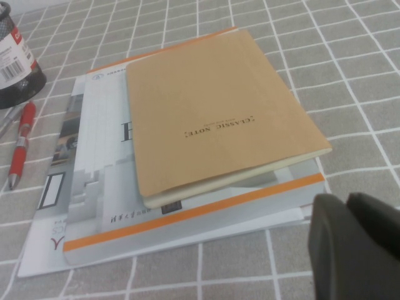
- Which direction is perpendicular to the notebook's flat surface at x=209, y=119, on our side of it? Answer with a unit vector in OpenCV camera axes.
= (-0.22, -0.75, -0.63)
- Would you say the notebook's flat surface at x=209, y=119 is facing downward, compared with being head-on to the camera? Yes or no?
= No.
